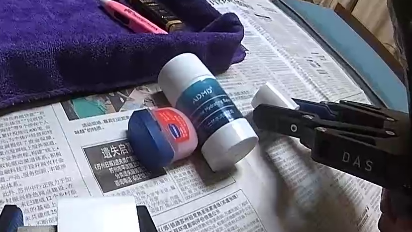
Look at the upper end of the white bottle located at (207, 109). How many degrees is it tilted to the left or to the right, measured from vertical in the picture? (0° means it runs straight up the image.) To the left by 35 degrees
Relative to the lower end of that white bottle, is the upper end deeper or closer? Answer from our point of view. Deeper
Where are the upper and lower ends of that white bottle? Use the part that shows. (170, 59) and (240, 160)
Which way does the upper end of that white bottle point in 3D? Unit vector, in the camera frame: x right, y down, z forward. x=-0.53, y=-0.75, z=0.39
